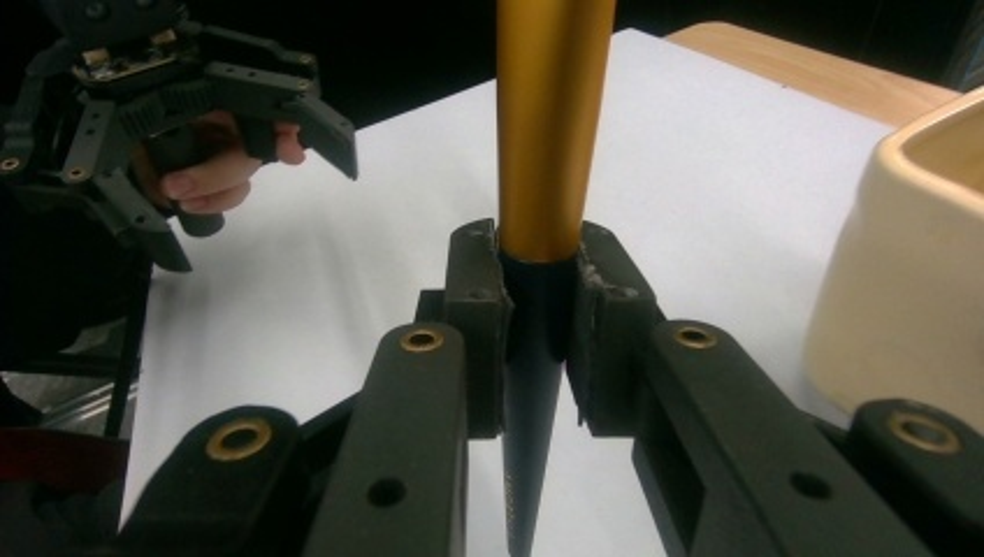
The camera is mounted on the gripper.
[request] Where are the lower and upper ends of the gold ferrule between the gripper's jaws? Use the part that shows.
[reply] 539,260 and 549,0
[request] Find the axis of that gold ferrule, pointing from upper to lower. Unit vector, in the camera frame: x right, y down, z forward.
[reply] (0.02, 0.78, 0.63)
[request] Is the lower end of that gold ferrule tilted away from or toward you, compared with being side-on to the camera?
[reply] away
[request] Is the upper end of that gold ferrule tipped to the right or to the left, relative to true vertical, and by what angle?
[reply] 10 degrees right
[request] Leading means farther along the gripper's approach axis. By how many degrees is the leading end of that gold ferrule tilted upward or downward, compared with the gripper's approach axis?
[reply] 68 degrees down
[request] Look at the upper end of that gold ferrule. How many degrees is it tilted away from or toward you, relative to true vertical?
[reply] 5 degrees away
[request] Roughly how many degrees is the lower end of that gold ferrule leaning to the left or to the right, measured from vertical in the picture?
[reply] 2 degrees left
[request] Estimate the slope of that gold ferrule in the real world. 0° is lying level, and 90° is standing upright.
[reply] 79 degrees
